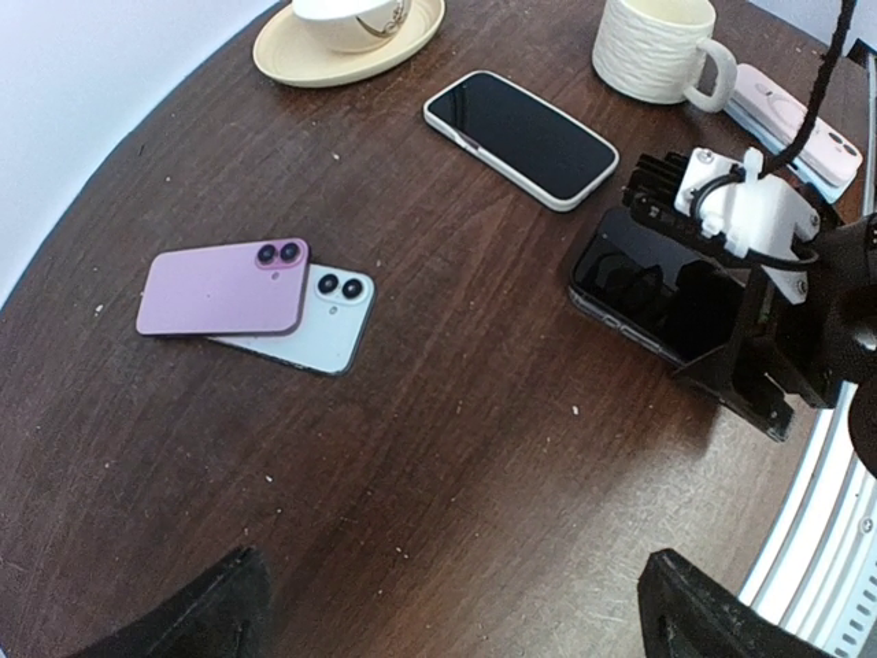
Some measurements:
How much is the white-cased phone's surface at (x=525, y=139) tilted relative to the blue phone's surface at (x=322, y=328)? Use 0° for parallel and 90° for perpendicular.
0°.
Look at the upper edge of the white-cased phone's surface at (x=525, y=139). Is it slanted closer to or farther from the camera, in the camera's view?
Farther from the camera.
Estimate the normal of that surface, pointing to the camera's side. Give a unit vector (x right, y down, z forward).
x=-0.12, y=-0.33, z=-0.94
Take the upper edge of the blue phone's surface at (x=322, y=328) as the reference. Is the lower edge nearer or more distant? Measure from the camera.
Nearer.
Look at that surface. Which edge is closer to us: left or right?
The right edge.
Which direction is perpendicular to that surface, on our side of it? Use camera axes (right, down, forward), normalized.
x=-0.11, y=-0.33, z=-0.94
